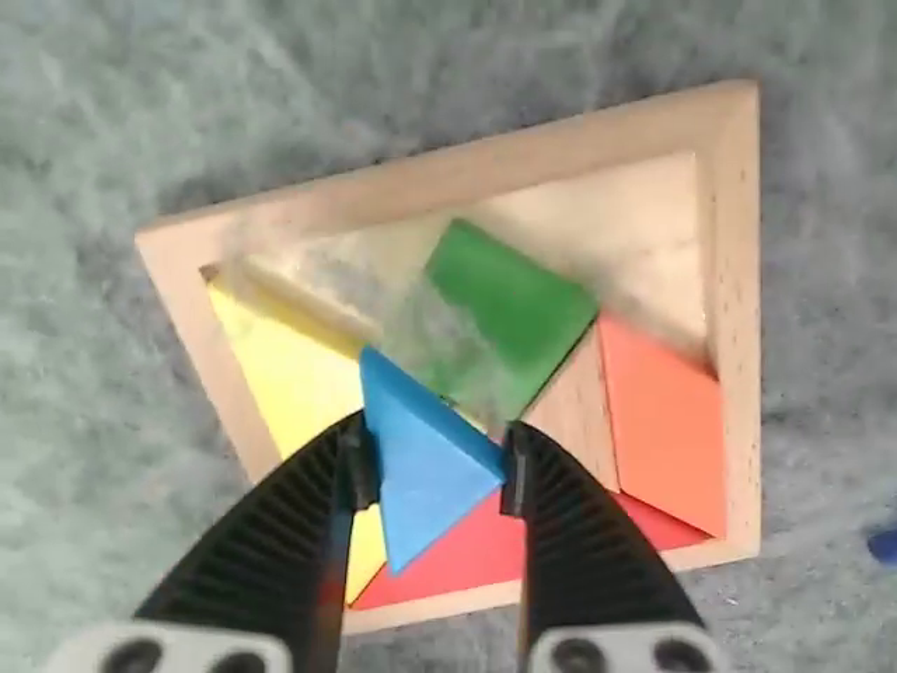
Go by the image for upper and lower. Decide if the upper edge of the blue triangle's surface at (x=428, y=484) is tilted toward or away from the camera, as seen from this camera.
toward
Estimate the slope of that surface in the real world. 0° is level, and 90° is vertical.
17°
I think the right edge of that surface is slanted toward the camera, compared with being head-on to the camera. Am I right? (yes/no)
yes
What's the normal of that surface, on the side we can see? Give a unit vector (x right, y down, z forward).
x=-0.25, y=0.32, z=-0.91
